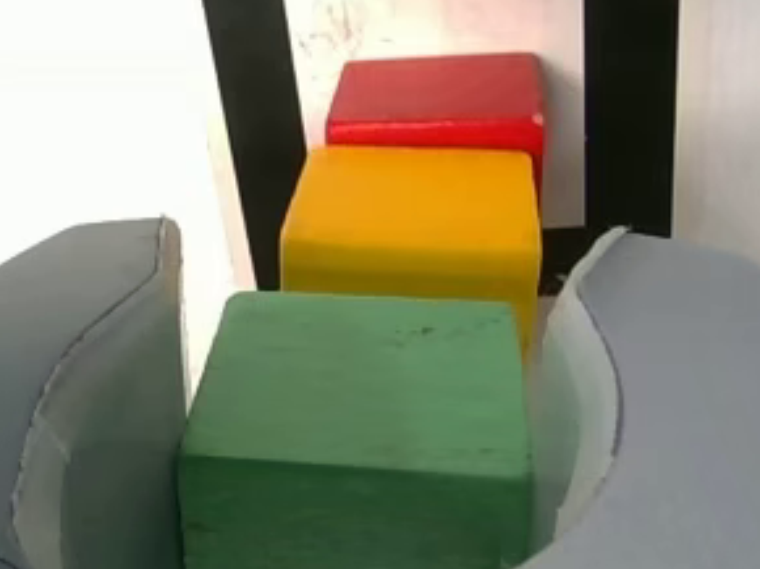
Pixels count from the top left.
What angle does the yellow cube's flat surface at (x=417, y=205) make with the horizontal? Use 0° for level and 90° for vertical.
88 degrees.
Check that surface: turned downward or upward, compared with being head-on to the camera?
Upward.
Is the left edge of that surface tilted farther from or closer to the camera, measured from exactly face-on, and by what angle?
Closer to the camera by 5 degrees.
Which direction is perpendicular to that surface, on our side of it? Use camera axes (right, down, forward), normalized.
(0.02, -0.85, -0.53)
